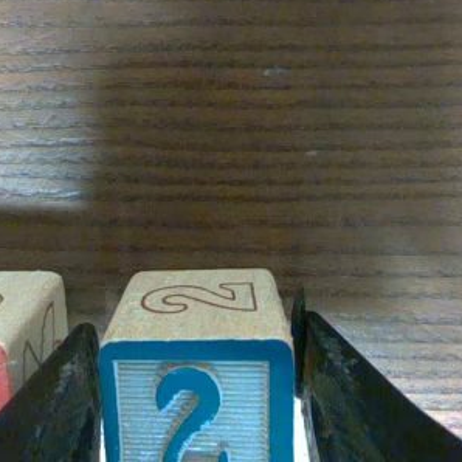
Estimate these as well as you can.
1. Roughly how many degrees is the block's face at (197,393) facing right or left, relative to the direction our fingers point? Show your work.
Normal (right, down, forward): [0.05, 0.21, -0.98]
Fingers: [-0.07, -0.50, 0.86]
Result: 2° left
